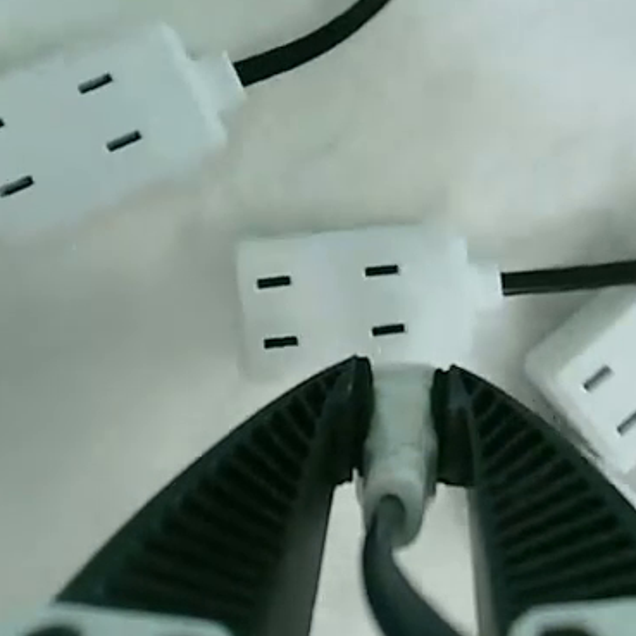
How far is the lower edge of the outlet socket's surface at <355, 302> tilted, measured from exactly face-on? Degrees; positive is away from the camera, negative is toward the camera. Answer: 3
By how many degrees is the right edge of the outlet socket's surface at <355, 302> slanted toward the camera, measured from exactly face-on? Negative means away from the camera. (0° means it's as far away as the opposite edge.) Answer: 1
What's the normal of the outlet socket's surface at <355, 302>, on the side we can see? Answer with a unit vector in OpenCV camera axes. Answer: [-0.07, 0.08, -0.99]
